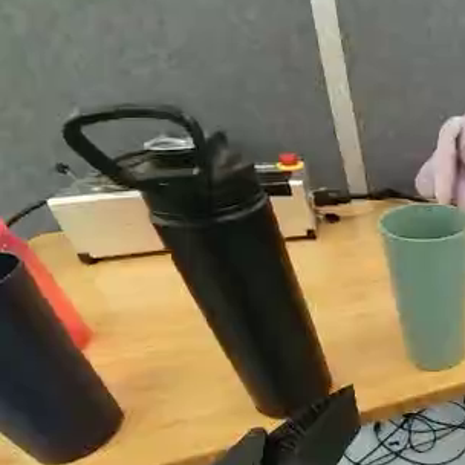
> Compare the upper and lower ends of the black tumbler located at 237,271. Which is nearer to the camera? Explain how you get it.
Ends: upper 156,99; lower 304,407
Axis, lower to upper (right, down, forward): (-0.29, -0.87, -0.39)
Result: upper
